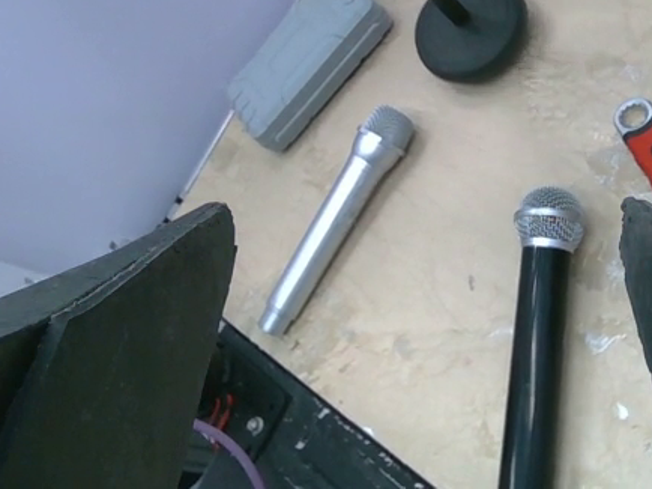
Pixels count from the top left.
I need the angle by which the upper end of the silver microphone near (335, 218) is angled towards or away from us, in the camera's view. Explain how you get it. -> Ends: upper (399, 111); lower (267, 332)
Axis, lower to upper (right, down, forward): [0.50, -0.85, -0.17]
Result: 8 degrees towards us.
